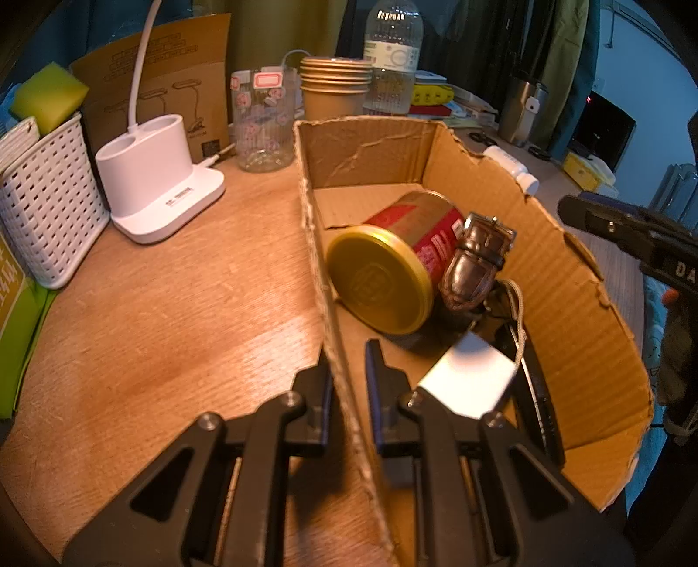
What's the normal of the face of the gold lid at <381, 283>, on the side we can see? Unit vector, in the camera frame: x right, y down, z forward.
(-0.58, 0.54, -0.61)
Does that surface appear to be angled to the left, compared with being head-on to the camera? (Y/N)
Y
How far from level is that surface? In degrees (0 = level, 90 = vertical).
85 degrees.
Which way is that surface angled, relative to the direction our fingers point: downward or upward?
Down.
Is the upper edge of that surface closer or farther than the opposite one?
Closer.
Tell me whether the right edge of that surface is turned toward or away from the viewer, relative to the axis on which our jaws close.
Toward.
